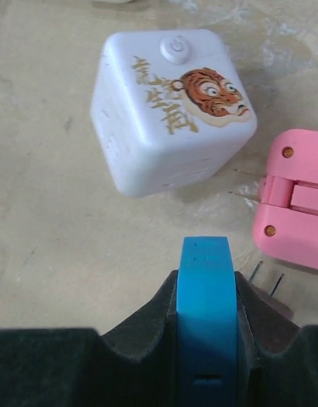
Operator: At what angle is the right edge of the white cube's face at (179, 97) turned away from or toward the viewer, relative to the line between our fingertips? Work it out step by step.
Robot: Normal (right, down, forward): x=0.26, y=-0.31, z=-0.91
Line between the fingertips: x=0.99, y=0.00, z=-0.14
Result: away by 23 deg
